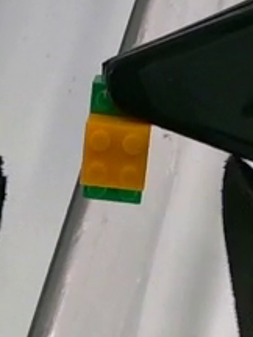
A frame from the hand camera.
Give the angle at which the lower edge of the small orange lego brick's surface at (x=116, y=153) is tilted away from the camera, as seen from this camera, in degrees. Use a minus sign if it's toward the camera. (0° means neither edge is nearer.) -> 7
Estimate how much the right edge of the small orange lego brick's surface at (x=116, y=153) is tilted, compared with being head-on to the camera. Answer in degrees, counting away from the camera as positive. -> 0
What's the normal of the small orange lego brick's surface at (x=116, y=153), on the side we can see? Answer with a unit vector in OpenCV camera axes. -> x=0.01, y=0.14, z=-0.99
